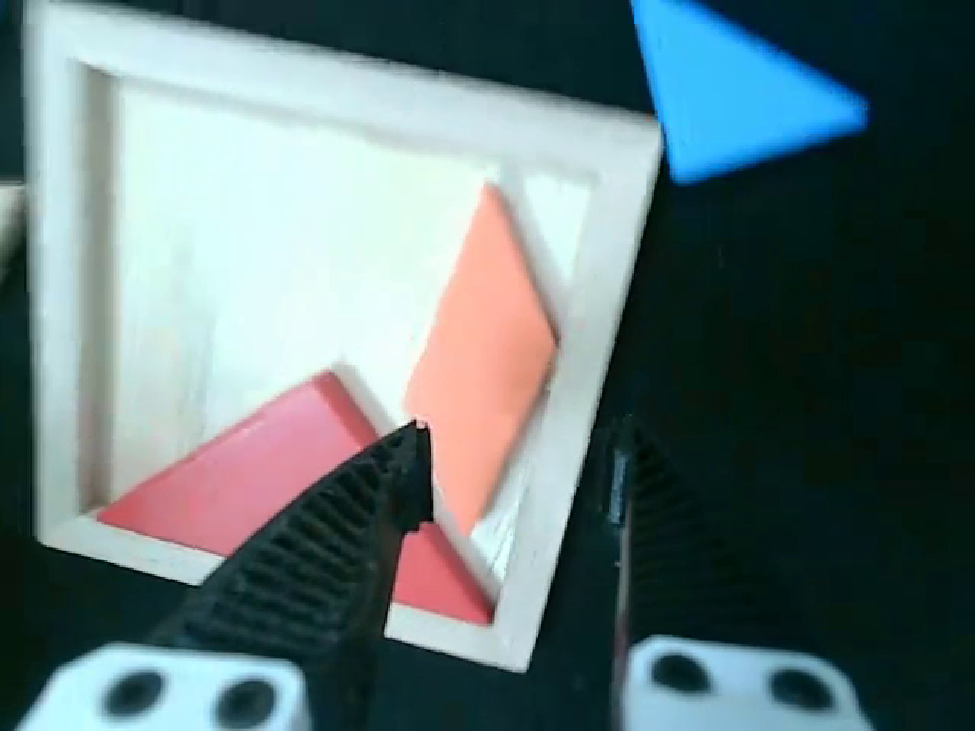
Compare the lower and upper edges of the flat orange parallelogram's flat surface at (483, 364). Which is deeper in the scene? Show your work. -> Normal (right, down, forward): (-0.13, 0.26, -0.96)
Result: Lower
